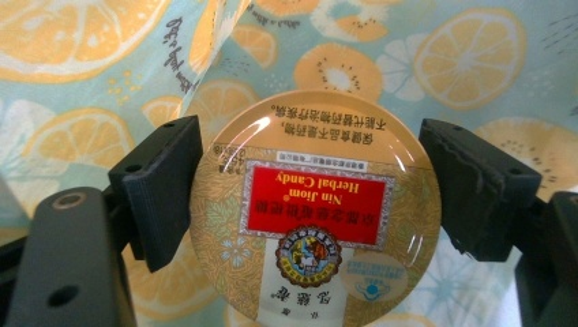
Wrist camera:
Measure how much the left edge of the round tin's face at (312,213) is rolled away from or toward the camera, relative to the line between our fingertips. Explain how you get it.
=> Normal (right, down, forward): [-0.04, 0.02, -1.00]
Line between the fingertips: [1.00, 0.00, 0.00]
Result: Away by 2 degrees
